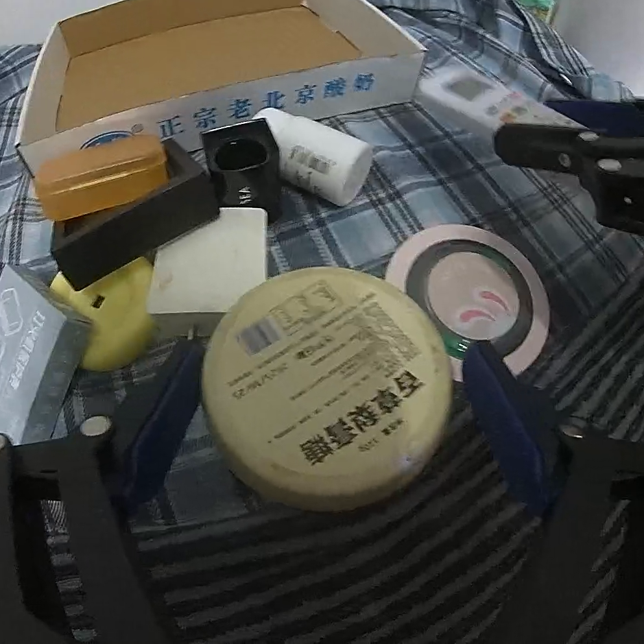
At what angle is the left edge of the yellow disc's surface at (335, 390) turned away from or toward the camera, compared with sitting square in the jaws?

2° toward

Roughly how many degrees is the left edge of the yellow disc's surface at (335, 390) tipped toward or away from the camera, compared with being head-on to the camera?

3° toward

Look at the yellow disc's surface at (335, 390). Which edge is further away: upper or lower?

upper

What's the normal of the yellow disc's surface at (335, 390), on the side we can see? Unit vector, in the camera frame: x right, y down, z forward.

[0.03, -0.42, -0.91]

